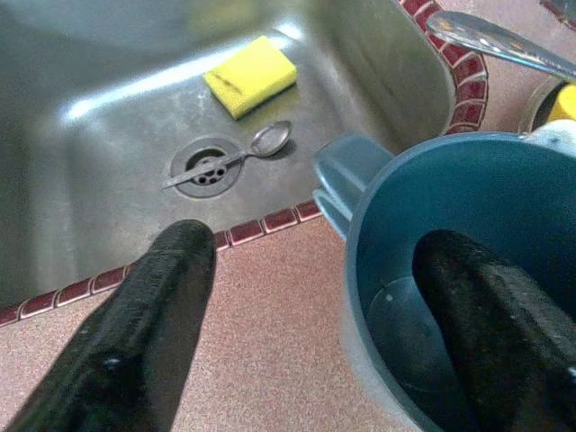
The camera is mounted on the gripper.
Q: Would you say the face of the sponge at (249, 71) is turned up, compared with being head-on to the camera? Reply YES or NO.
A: YES
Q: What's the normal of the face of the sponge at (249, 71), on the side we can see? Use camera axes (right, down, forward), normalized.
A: [-0.07, -0.28, -0.96]
